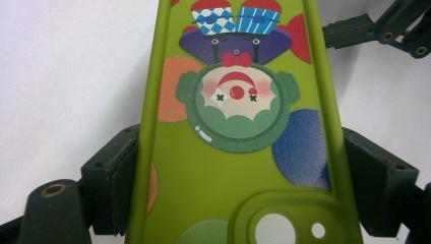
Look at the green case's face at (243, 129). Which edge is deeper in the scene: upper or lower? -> Upper
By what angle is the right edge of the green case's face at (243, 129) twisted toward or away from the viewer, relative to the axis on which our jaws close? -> 1° toward
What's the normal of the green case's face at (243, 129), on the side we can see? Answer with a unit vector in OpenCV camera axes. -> (-0.01, -0.34, -0.94)
